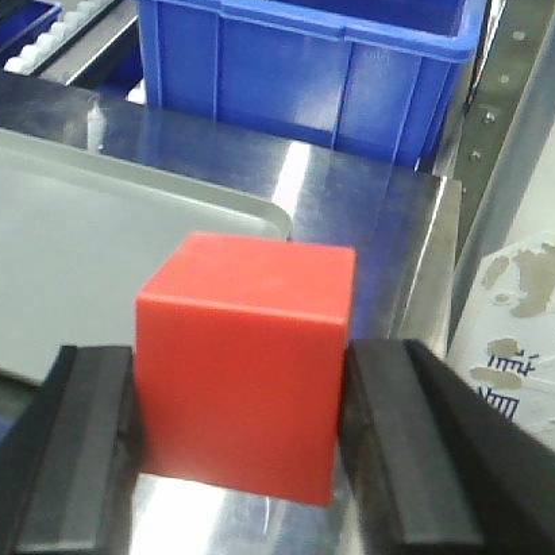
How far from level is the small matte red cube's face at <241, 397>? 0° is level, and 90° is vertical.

70 degrees

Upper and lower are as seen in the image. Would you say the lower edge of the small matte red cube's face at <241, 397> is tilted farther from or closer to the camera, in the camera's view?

Farther

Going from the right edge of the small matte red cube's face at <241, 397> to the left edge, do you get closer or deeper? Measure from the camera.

Deeper

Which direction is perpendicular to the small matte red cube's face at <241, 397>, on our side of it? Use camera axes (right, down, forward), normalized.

(-0.08, 0.36, -0.93)

